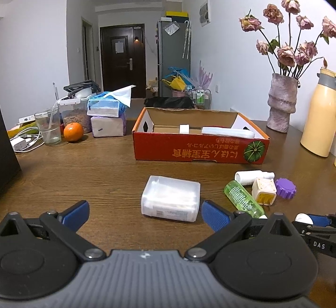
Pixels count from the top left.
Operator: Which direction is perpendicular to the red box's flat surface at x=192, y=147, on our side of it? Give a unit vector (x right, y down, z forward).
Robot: x=-0.01, y=0.53, z=-0.85
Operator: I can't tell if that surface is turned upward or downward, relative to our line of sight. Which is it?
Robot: downward
